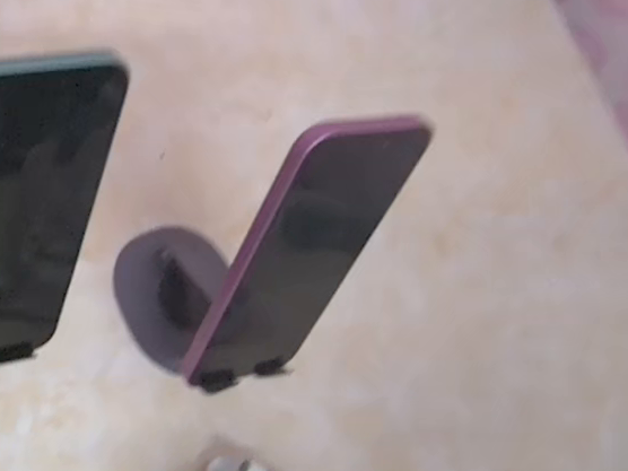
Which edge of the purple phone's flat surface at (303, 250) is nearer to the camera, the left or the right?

Left

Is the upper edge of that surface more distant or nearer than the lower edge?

Nearer

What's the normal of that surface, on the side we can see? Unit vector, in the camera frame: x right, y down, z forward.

(0.59, 0.65, -0.47)

